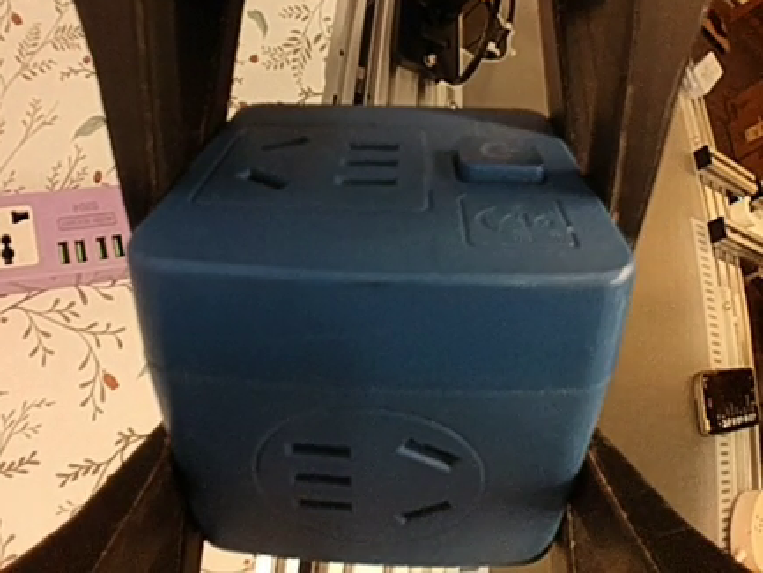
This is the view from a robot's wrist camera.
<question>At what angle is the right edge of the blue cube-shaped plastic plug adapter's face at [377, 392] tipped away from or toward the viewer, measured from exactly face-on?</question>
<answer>5° toward the viewer</answer>
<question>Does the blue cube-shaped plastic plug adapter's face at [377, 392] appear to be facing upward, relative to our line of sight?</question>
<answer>no</answer>
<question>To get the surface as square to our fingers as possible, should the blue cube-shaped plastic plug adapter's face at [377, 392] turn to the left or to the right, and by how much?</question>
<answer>turn it 4° to the right</answer>
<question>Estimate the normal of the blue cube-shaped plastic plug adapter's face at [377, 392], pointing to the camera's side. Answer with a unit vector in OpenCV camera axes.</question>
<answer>x=-0.05, y=0.55, z=-0.83</answer>
